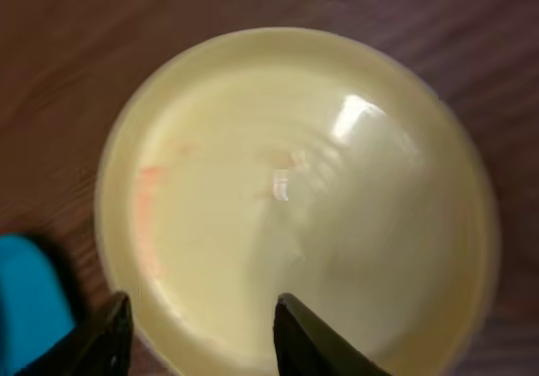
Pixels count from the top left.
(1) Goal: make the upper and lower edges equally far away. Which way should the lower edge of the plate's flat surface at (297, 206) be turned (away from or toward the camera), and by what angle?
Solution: turn it toward the camera by 8°
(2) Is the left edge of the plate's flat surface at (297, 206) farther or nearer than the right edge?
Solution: farther
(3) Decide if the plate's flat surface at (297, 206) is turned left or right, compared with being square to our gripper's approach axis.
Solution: left
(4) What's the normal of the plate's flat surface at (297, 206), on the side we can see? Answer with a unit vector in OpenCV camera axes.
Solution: [-0.25, 0.09, -0.96]
